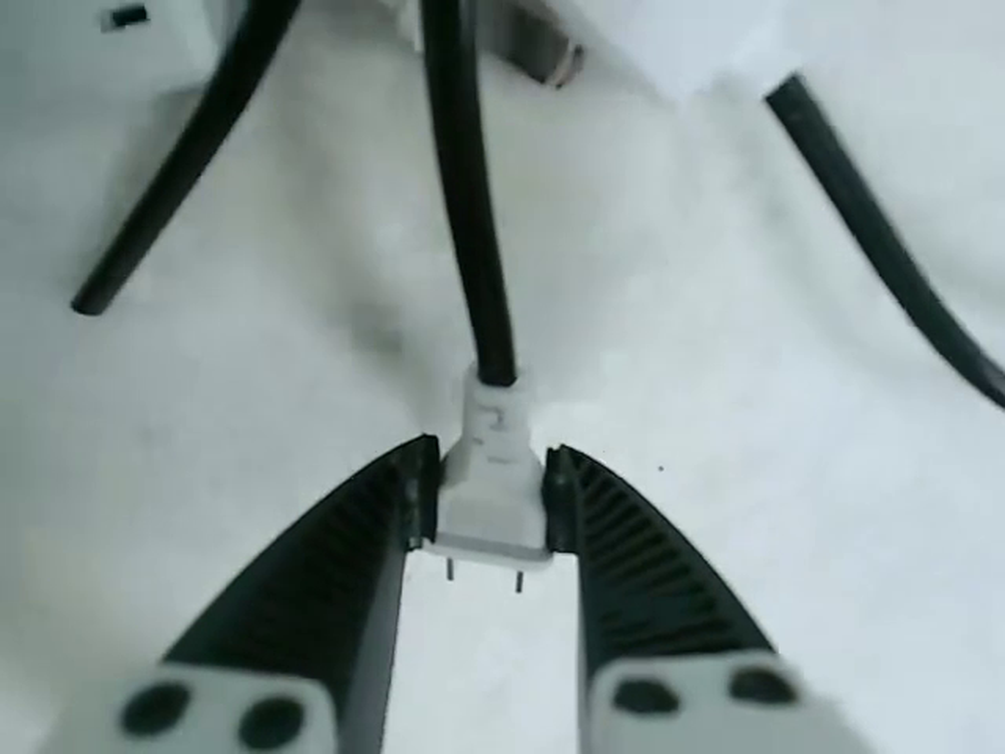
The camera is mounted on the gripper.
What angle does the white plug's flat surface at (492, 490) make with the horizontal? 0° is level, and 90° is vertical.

20°

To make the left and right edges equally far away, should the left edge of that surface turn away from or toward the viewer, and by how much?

turn it toward the viewer by 3°

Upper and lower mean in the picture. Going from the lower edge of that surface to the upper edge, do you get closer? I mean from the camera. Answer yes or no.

yes

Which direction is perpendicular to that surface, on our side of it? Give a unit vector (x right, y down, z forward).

x=-0.03, y=0.17, z=-0.99

